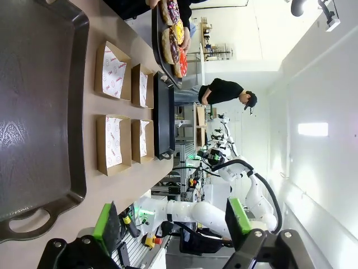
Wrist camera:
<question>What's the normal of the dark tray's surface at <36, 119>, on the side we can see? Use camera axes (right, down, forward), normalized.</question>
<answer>x=0.97, y=-0.02, z=-0.23</answer>
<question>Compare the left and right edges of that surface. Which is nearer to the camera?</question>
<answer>Left.</answer>
